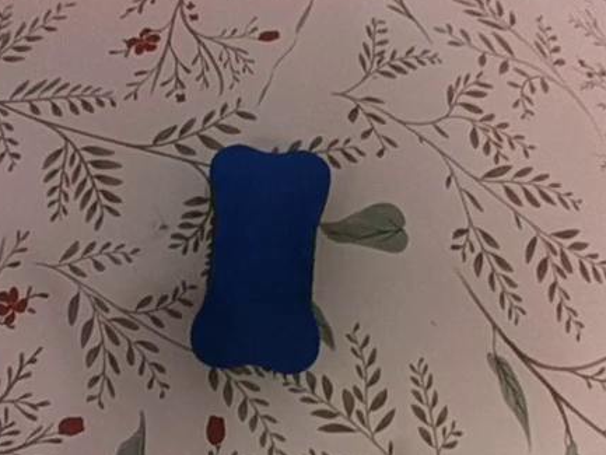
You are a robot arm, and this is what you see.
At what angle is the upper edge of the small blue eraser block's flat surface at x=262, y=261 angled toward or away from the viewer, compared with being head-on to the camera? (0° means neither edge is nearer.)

11 degrees away from the viewer.

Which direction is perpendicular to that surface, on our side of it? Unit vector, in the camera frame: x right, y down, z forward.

x=0.12, y=-0.25, z=-0.96

